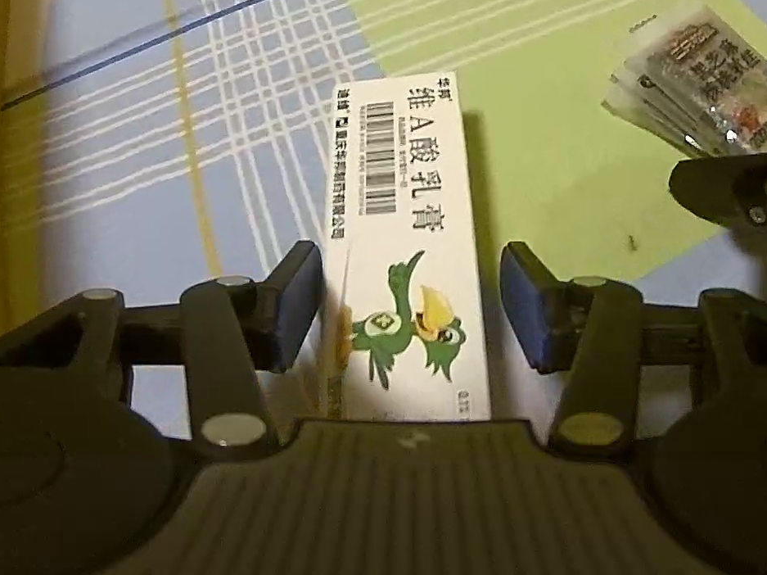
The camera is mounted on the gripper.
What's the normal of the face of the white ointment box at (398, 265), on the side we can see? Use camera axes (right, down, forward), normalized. [-0.16, -0.35, -0.92]
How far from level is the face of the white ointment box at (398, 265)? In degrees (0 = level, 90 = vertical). 1 degree
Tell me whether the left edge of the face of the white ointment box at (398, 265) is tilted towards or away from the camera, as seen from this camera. away from the camera
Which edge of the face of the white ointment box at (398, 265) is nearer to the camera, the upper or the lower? the lower edge
